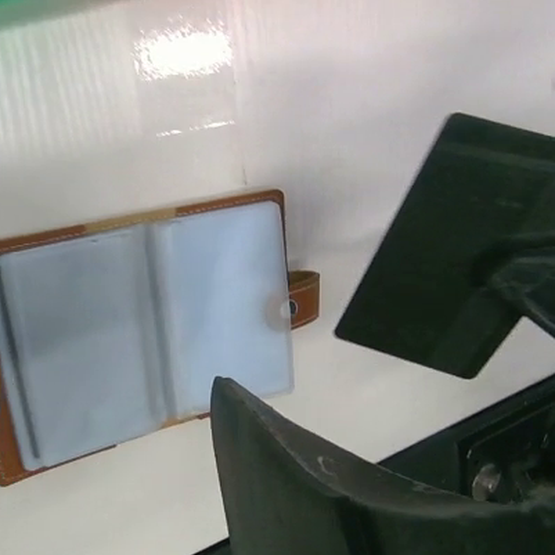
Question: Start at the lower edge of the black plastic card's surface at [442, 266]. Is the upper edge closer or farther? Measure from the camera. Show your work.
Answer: Normal (right, down, forward): [-0.06, 0.39, -0.92]
Result: Closer

